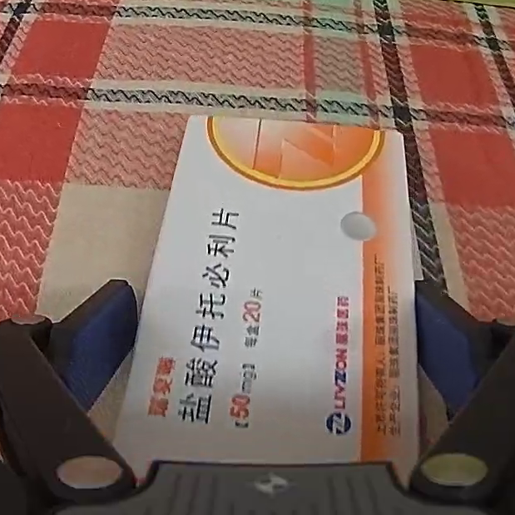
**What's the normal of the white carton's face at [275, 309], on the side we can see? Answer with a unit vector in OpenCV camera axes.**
(0.00, -0.53, -0.85)

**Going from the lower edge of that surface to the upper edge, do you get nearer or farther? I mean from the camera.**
Farther

